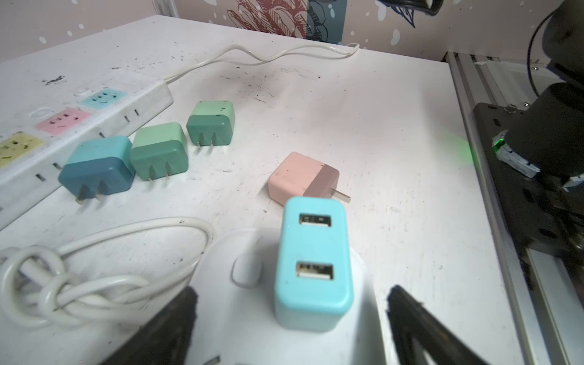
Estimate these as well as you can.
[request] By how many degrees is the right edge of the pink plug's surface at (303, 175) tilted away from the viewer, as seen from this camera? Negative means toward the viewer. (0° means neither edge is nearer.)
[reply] 3
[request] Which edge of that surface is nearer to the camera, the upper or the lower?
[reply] Lower.
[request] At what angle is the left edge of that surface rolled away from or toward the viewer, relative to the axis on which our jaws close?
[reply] Away by 1 degree.
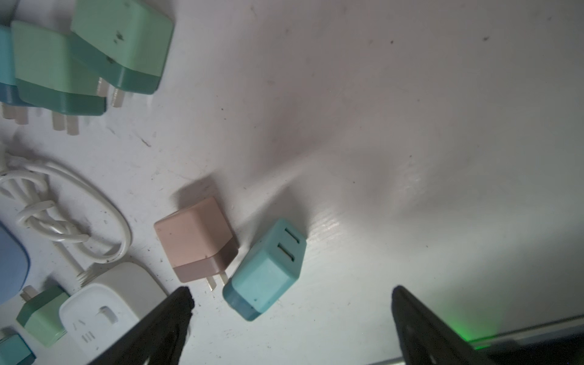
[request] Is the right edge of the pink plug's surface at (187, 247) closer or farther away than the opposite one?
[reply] Closer.
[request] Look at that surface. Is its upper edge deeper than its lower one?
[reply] No.
